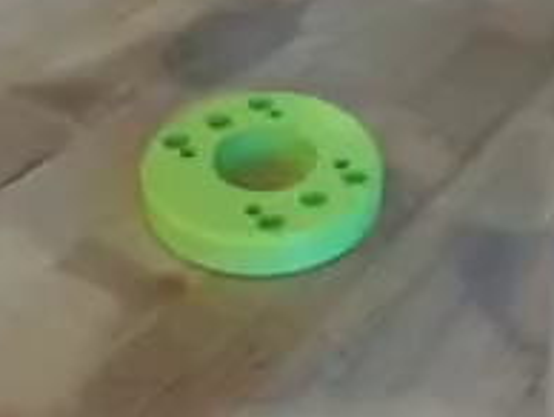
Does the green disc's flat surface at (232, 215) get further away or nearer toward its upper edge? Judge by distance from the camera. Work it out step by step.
Normal (right, down, forward): [-0.02, -0.73, -0.68]
Result: further away
